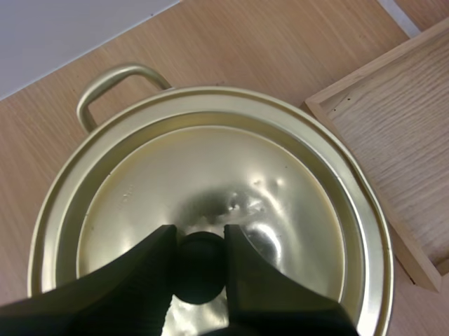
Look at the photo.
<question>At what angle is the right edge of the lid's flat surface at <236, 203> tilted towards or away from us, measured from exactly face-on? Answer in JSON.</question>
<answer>{"direction": "none", "degrees": 0}</answer>
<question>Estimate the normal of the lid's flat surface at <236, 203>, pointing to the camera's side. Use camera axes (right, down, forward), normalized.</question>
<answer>[-0.05, -0.11, -0.99]</answer>
